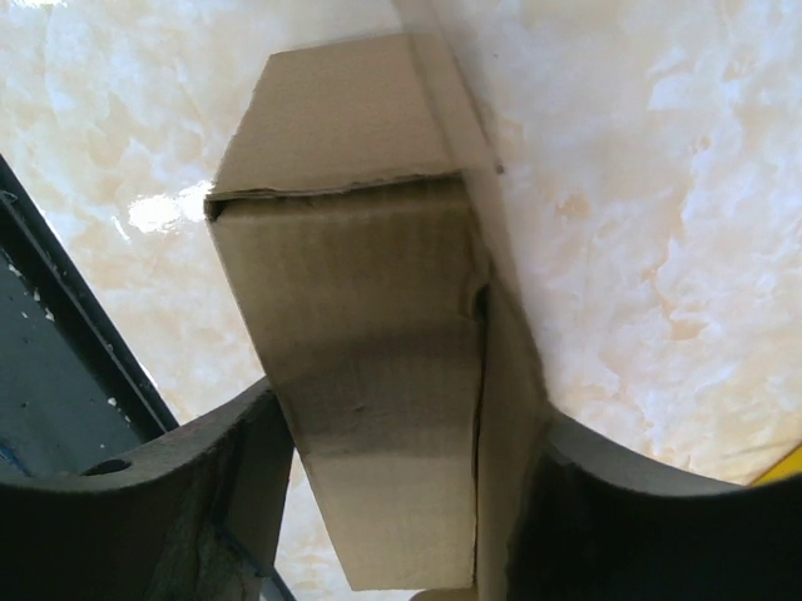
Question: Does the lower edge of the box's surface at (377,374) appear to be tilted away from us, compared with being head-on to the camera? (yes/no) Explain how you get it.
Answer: Normal (right, down, forward): (0.01, 0.65, -0.76)
Result: Yes

